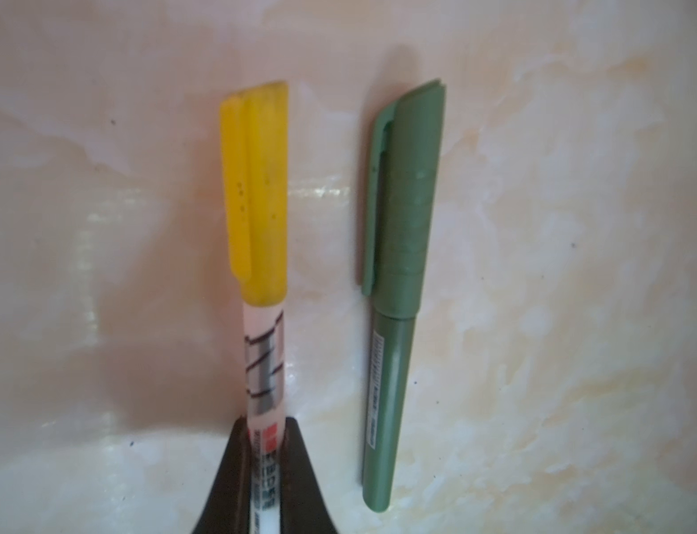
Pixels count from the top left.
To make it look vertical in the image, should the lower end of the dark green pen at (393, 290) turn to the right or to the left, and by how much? Turn it 4° right.
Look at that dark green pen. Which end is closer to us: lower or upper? Upper.
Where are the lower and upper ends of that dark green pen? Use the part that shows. (376, 511) and (408, 83)
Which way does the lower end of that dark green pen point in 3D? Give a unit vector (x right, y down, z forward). [-0.03, 0.94, 0.34]
